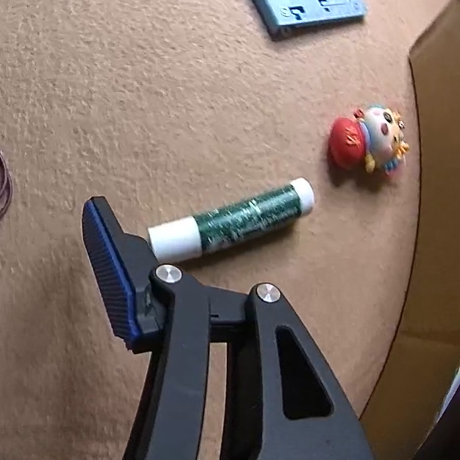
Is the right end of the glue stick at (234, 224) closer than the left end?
No.
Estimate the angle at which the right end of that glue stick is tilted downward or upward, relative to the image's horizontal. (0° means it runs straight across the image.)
18 degrees up.
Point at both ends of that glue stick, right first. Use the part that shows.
(313, 193) and (151, 247)
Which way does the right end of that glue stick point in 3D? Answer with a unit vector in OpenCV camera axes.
[0.93, -0.24, 0.29]
